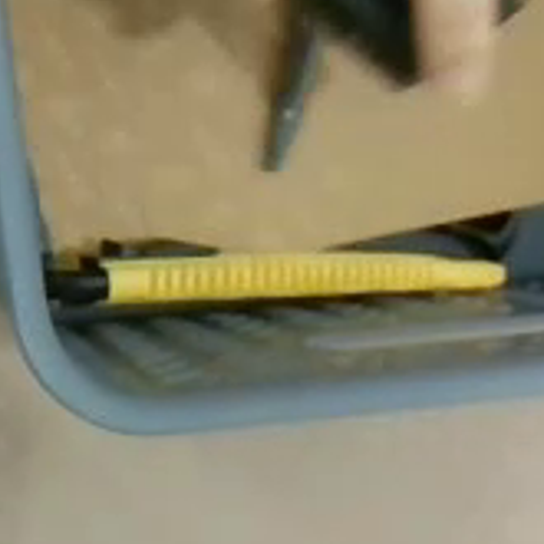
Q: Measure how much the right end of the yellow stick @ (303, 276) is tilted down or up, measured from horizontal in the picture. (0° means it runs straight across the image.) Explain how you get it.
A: Ends: right (503, 274); left (104, 283)
Result: Up by 1 deg.
